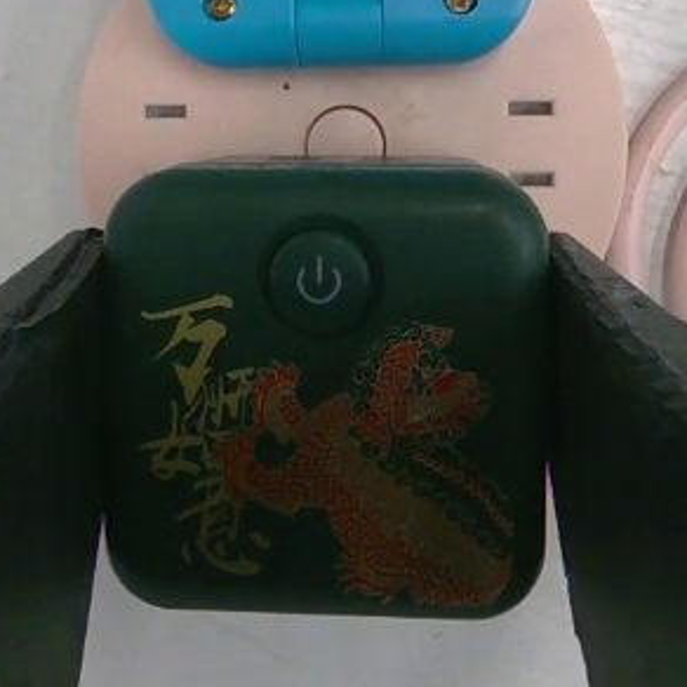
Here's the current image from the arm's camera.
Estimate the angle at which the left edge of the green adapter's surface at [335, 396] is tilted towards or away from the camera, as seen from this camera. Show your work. Normal (right, down, forward): [-0.08, 0.16, -0.98]
Result: Away by 5 degrees.
